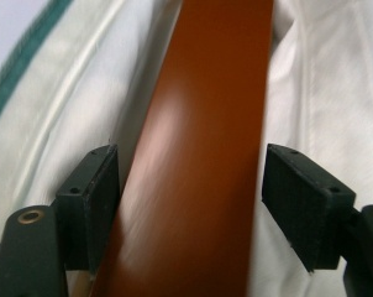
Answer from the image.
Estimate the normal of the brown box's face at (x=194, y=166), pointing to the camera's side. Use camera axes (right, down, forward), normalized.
[0.10, -0.39, -0.92]

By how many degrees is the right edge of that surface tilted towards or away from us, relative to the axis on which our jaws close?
away from us by 1 deg

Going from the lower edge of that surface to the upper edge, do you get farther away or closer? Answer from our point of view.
farther away

